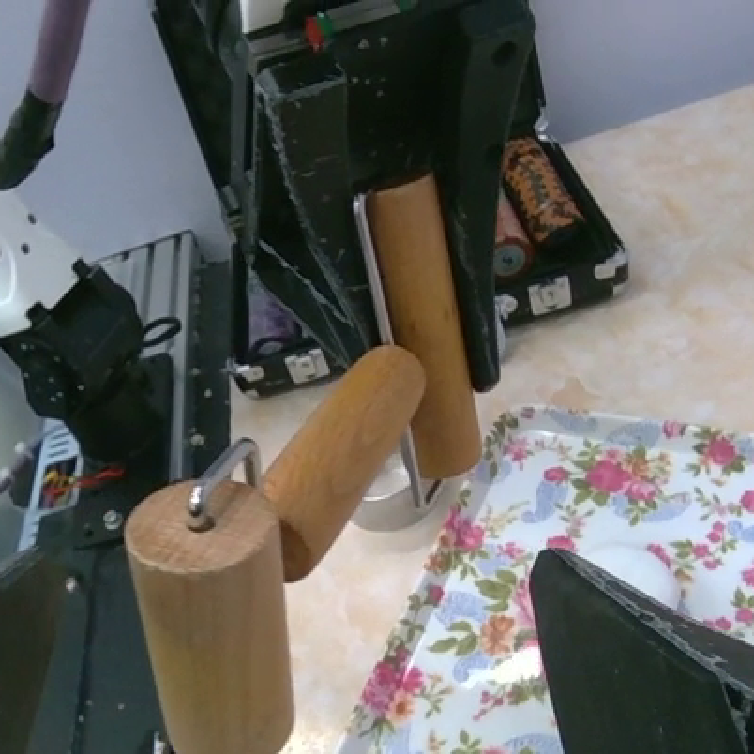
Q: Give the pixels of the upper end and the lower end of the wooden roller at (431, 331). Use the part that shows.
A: (398, 182) and (462, 474)
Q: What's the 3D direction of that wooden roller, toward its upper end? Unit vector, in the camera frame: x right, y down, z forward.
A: (-0.23, -0.89, -0.38)
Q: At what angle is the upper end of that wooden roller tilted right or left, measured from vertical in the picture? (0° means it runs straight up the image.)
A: left by 12°
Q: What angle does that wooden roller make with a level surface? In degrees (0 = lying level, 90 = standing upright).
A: 72°
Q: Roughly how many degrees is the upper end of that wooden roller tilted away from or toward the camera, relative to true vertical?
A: away from the camera by 18°
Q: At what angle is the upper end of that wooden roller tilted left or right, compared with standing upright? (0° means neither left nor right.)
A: right by 2°
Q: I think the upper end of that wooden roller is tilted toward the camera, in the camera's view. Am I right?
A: yes
